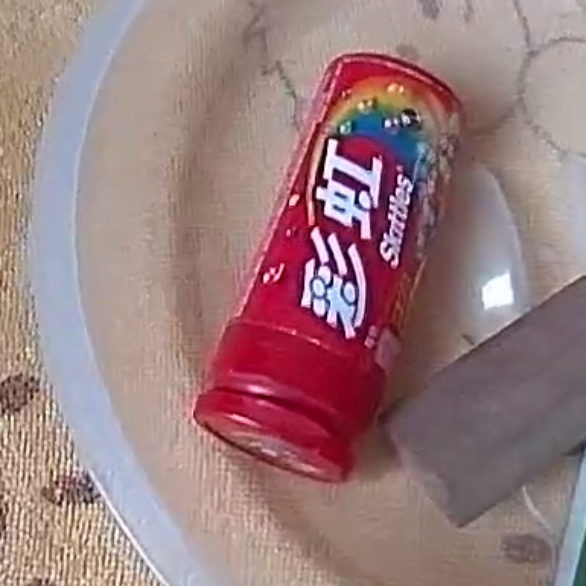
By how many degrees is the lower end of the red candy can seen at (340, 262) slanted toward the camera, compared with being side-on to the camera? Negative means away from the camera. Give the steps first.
Ends: lower (266, 461); upper (404, 61)
Axis, upper to lower (right, down, forward): (-0.34, 0.88, -0.34)
Result: 24

